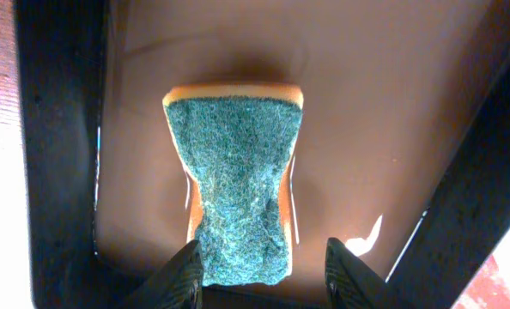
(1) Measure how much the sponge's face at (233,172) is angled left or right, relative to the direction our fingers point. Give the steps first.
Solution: Normal (right, down, forward): x=0.00, y=0.36, z=-0.93
Fingers: x=0.04, y=-0.44, z=0.90
Result: right by 2°
